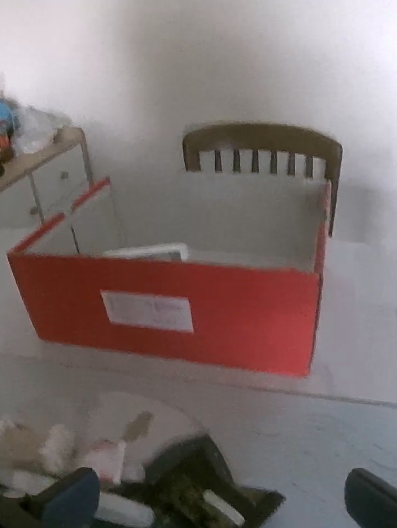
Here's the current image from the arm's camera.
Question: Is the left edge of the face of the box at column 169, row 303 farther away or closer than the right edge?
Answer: Farther away

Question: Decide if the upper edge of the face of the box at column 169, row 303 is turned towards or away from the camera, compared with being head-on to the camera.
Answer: Towards the camera

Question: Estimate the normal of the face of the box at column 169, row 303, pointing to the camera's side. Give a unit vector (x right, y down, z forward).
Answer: [-0.29, 0.55, -0.78]

